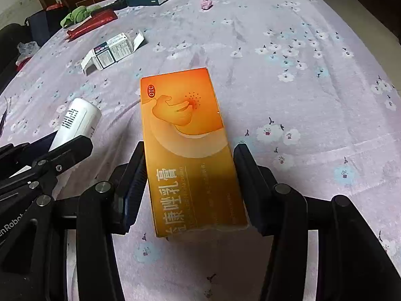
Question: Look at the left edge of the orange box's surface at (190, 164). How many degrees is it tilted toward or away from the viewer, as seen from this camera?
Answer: 0°

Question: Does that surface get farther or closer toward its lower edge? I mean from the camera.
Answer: closer

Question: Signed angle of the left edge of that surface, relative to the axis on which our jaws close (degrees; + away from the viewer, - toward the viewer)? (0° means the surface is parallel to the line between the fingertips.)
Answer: 0

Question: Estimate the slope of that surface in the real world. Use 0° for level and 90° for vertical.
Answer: 15°

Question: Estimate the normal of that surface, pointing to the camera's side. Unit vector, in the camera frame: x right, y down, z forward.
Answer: (0.04, -0.39, -0.92)

